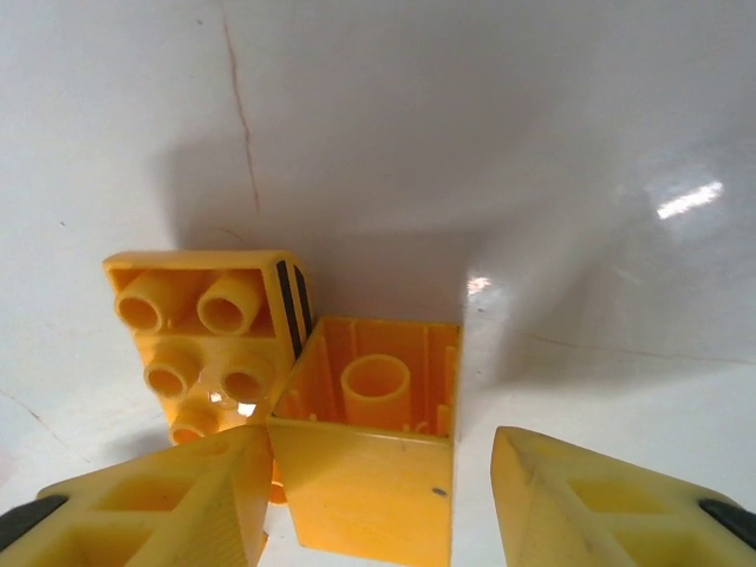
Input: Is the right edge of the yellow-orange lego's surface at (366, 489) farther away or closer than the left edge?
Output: closer
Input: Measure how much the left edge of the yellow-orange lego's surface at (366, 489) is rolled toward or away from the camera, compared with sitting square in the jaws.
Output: away from the camera by 12°
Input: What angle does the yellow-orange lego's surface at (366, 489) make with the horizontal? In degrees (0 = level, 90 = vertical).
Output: 1°
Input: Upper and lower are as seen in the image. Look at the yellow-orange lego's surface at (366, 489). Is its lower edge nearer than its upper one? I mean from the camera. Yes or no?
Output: no
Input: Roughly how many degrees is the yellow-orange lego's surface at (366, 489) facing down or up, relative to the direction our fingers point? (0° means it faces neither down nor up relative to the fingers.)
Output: down by 4°
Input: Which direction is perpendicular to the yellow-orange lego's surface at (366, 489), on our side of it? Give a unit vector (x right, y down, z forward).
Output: [-0.22, 0.50, -0.84]
